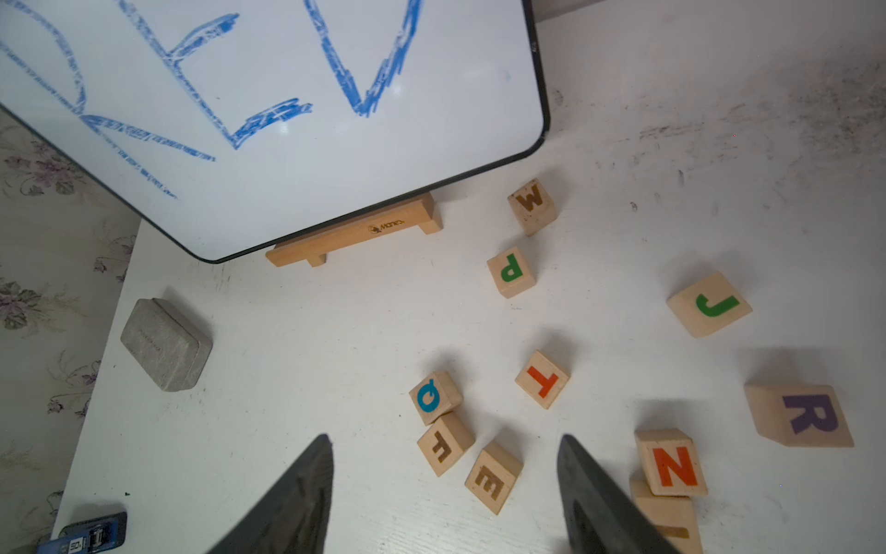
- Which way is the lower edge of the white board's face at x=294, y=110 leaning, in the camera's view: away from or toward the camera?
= away
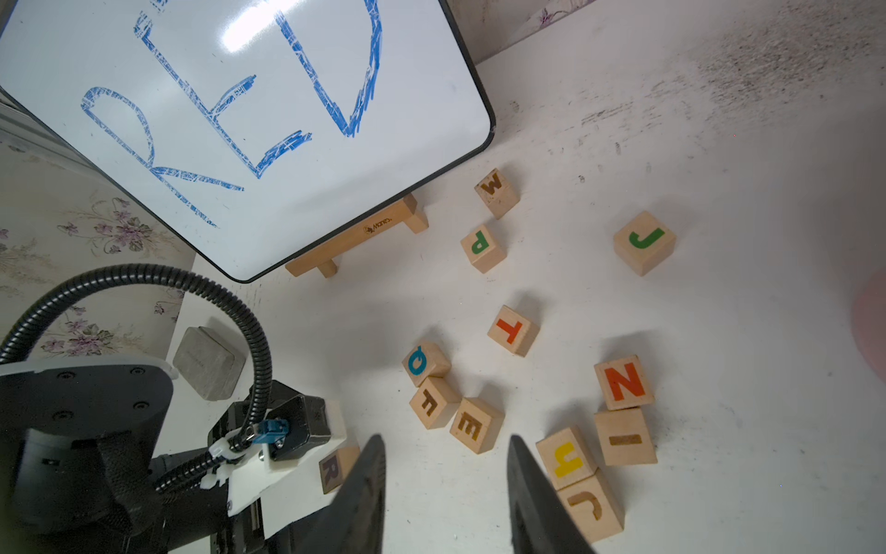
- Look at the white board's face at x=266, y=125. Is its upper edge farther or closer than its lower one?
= closer
